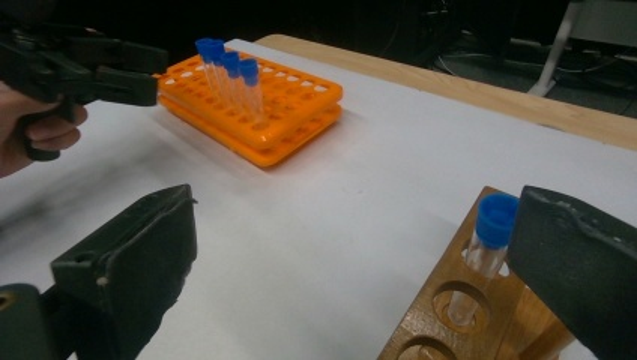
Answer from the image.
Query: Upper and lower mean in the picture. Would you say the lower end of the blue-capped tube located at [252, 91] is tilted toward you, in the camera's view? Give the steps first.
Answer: Ends: lower [257, 122]; upper [247, 58]
Axis, upper to lower (right, down, forward): x=-0.03, y=0.63, z=0.78
Result: No.
